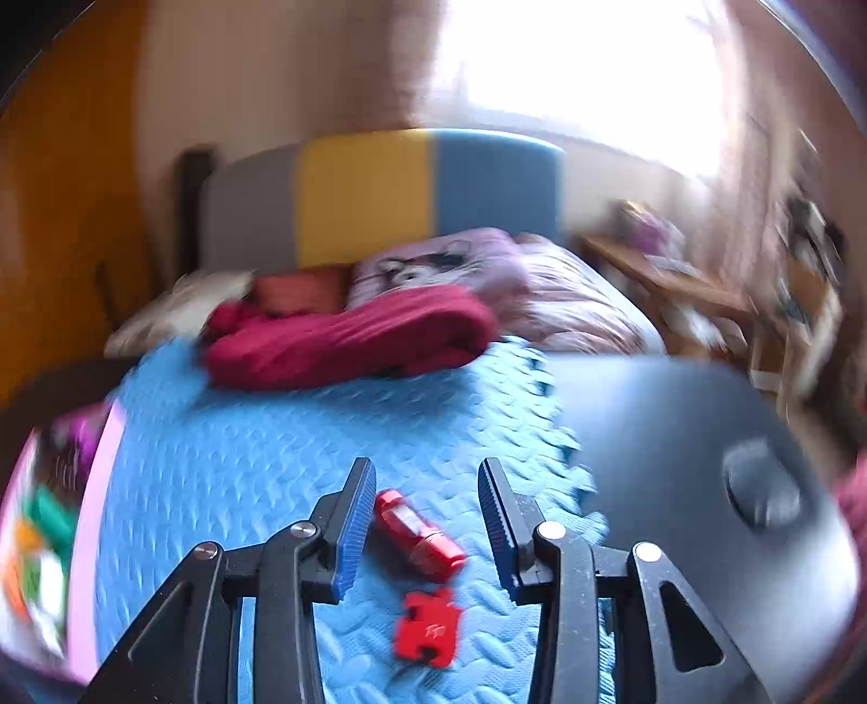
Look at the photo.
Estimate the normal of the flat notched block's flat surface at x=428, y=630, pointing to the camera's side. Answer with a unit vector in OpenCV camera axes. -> [0.03, -0.85, -0.53]
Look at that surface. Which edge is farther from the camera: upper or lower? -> Upper.
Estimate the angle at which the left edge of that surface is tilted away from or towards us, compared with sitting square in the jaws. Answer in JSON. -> {"direction": "towards", "degrees": 1}
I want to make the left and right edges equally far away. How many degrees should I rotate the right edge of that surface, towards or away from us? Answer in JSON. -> {"turn": "towards", "degrees": 1}
